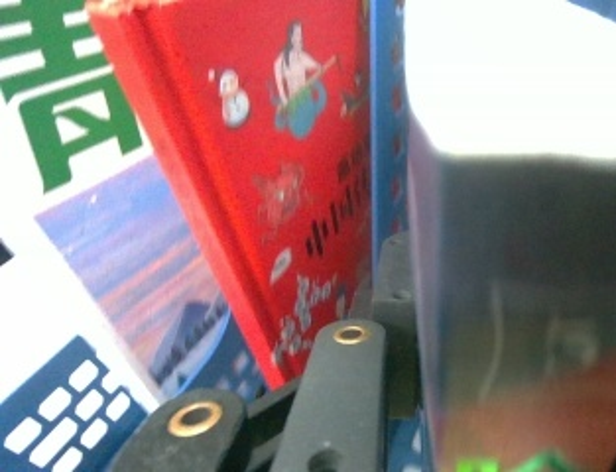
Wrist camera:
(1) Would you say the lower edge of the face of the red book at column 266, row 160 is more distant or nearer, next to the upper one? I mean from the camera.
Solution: more distant
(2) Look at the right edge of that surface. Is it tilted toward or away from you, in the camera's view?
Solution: away
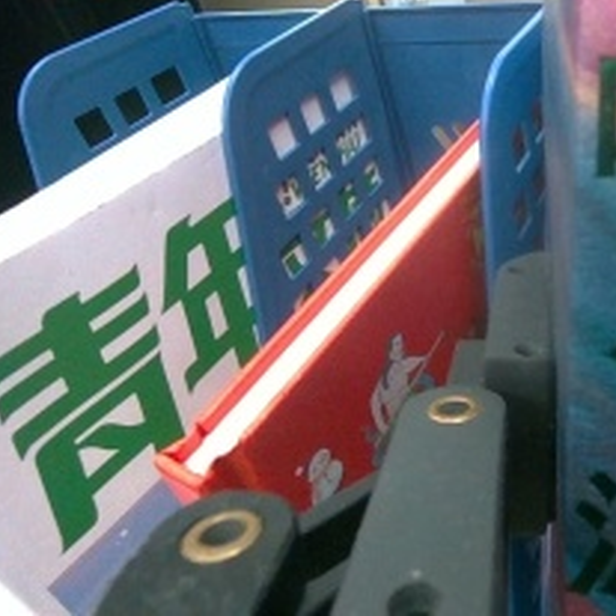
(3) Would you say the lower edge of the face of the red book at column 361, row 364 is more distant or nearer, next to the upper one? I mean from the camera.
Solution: more distant
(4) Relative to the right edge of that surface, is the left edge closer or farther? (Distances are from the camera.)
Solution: closer
